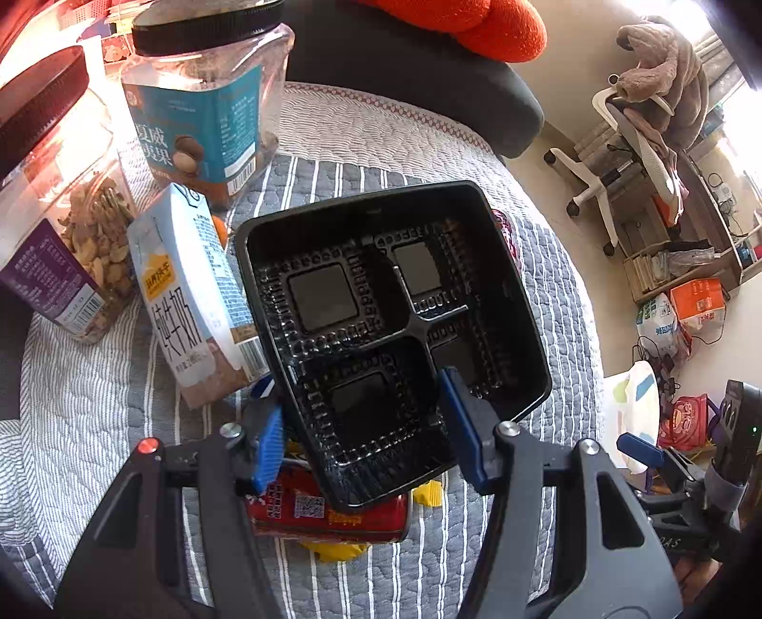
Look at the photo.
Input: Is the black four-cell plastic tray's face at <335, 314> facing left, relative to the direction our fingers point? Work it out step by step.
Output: Normal (right, down, forward): (0.27, -0.13, -0.96)
Fingers: (-0.05, -0.29, 0.96)
Result: no
